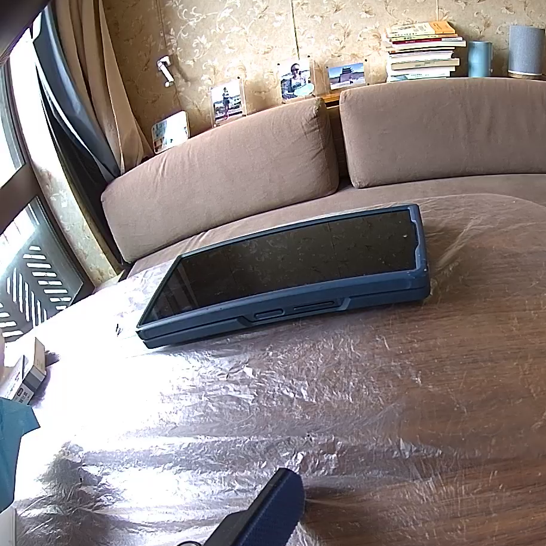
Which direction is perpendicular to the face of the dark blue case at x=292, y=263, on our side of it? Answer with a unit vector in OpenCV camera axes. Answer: [-0.35, -0.77, -0.54]
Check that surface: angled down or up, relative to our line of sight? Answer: up
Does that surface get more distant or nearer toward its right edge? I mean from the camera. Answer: nearer
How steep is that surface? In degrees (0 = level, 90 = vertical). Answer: 1 deg
